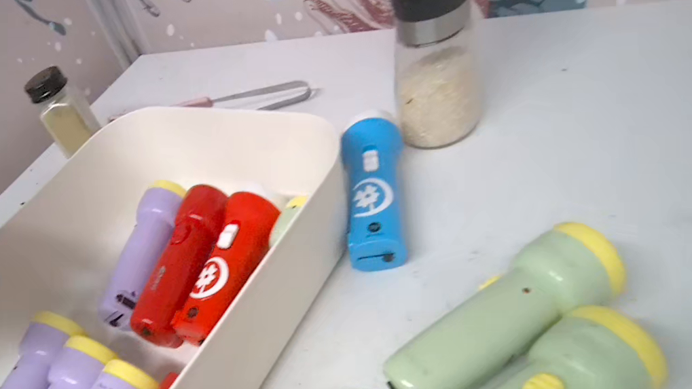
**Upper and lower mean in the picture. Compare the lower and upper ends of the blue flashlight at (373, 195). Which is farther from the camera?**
Upper

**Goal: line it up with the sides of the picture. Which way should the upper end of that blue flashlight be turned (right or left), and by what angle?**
Turn it right by 3 degrees

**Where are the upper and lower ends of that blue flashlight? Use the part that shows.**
(369, 114) and (377, 270)

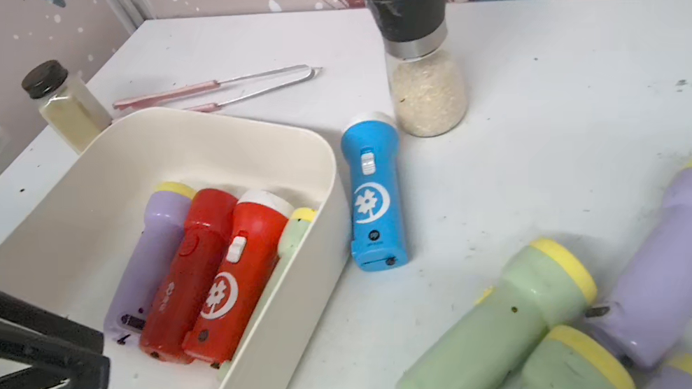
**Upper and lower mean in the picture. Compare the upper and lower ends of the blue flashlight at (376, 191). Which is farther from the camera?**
Upper

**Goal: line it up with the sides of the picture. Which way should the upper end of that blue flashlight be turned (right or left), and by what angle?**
Turn it right by 4 degrees

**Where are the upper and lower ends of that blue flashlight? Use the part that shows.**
(371, 113) and (381, 270)

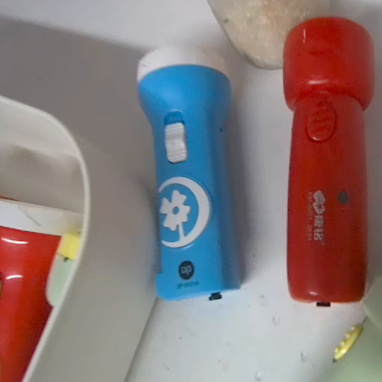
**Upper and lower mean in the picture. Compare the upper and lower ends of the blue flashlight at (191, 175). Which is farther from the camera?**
Upper

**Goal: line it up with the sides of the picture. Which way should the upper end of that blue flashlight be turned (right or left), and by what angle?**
Turn it right by 5 degrees

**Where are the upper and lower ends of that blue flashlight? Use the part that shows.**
(180, 46) and (203, 301)

